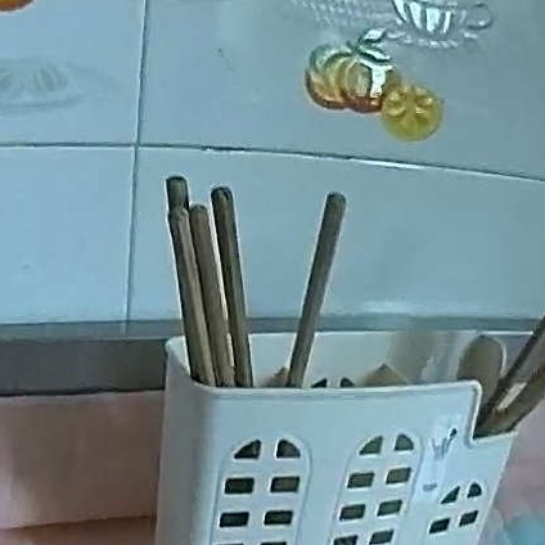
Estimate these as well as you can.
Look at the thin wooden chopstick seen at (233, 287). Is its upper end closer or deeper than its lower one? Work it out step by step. Ends: upper (220, 186); lower (246, 388)
Axis, lower to upper (right, down, forward): x=-0.07, y=-0.80, z=-0.59
Result: closer
